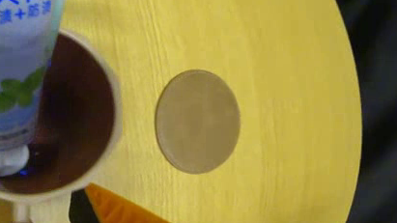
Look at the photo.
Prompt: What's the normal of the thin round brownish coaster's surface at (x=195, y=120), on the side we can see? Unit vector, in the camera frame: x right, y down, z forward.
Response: [0.62, -0.08, -0.78]

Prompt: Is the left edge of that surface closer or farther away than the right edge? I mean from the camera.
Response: Closer

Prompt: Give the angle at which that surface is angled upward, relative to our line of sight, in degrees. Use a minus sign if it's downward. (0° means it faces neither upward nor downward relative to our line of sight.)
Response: 4

